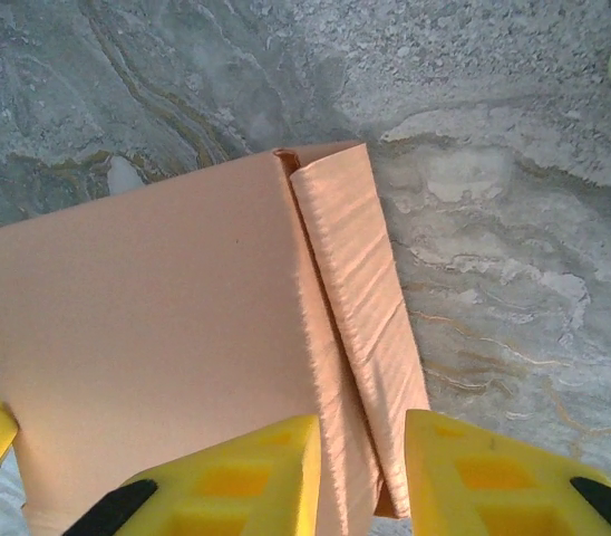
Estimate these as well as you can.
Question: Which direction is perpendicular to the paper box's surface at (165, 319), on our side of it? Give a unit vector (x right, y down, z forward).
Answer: (-0.50, 0.18, -0.84)

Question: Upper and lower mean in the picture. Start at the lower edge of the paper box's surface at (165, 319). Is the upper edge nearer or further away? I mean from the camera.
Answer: nearer

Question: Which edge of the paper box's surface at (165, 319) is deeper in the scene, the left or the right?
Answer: the left edge

